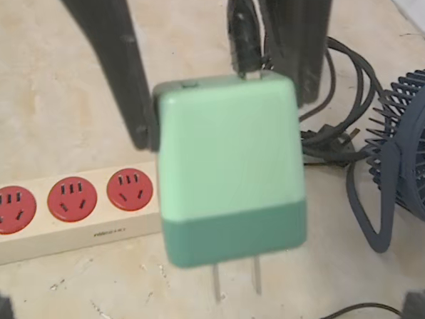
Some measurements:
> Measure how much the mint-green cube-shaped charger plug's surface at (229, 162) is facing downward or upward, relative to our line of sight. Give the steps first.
Normal (right, down, forward): x=0.15, y=0.22, z=-0.96
Result: Downward by 13°.
